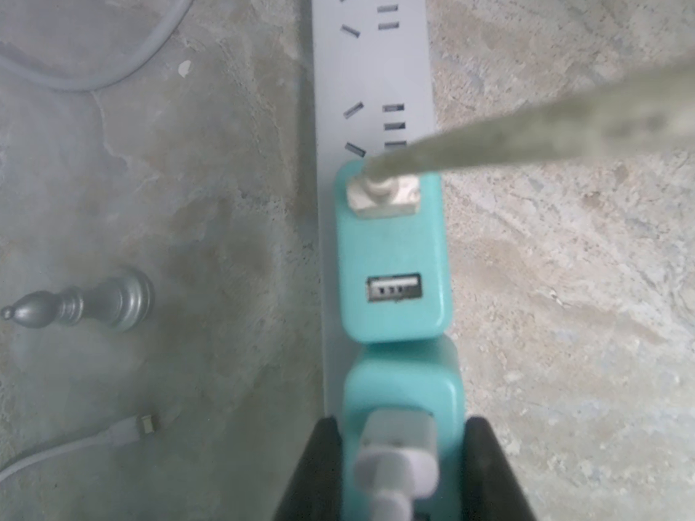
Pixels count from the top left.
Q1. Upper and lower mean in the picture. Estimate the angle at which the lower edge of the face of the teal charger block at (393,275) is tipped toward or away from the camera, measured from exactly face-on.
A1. away from the camera by 5°

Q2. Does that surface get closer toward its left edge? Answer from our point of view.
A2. no

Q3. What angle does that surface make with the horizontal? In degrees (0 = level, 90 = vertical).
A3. 8°

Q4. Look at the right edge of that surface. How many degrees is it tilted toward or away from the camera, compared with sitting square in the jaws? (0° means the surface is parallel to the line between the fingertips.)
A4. toward the camera by 8°

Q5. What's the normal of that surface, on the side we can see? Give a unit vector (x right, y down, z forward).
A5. x=-0.25, y=0.05, z=-0.97

